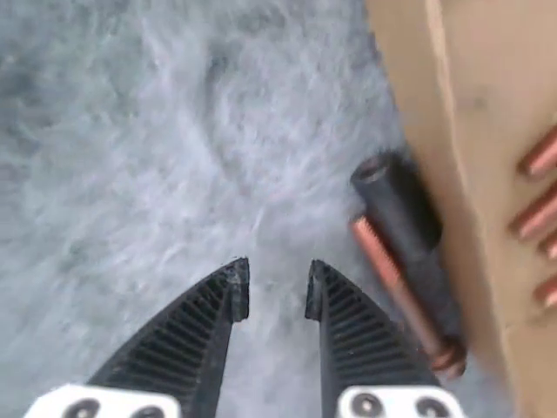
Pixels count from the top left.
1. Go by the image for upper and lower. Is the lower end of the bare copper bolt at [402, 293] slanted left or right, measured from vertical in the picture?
Right
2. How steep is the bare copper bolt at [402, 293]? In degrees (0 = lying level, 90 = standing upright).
0 degrees
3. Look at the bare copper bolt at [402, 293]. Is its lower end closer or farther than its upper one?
Farther
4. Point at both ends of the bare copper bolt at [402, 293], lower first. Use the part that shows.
[456, 377] and [355, 220]
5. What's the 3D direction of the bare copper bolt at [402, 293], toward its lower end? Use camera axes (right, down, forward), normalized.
x=0.56, y=0.80, z=0.22
